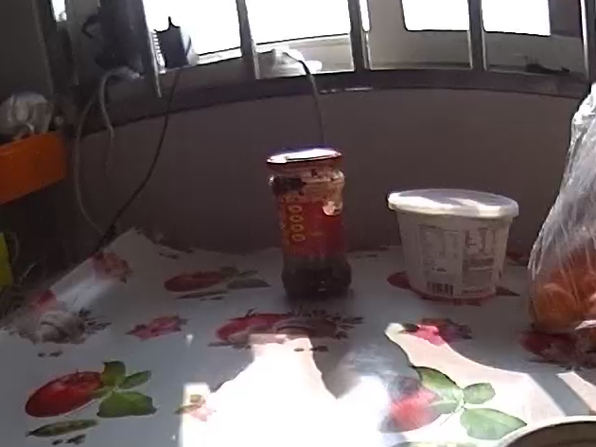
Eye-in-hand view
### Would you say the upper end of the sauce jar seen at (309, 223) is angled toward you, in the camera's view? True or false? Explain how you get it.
Ends: upper (303, 148); lower (314, 297)
Axis, lower to upper (right, down, forward): (-0.07, -0.97, -0.21)
Result: true

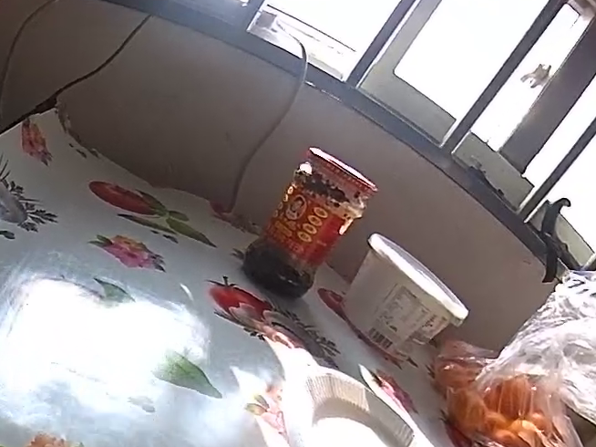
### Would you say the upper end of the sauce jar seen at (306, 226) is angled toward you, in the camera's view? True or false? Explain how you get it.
Ends: upper (343, 163); lower (268, 290)
Axis, lower to upper (right, down, forward): (0.49, -0.85, -0.18)
Result: true

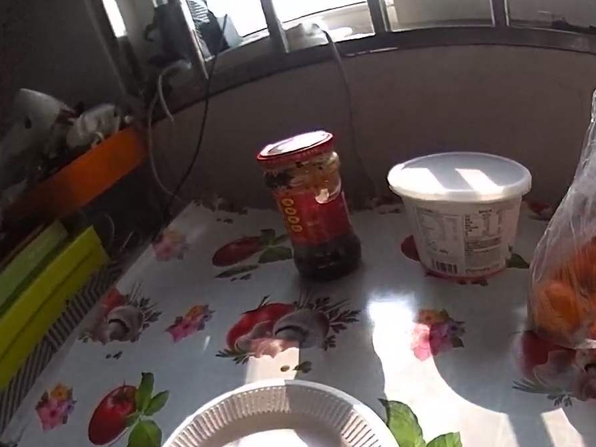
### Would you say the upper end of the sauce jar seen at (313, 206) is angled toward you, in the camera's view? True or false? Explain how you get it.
Ends: upper (294, 135); lower (332, 279)
Axis, lower to upper (right, down, forward): (-0.27, -0.88, -0.38)
Result: true

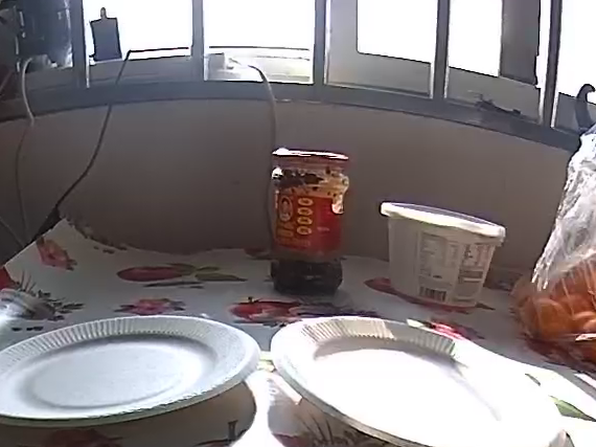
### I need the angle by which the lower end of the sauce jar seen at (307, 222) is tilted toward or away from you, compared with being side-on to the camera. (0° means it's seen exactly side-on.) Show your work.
Ends: lower (301, 296); upper (311, 149)
Axis, upper to lower (right, down, forward): (-0.08, 0.99, 0.13)
Result: 8 deg away from me

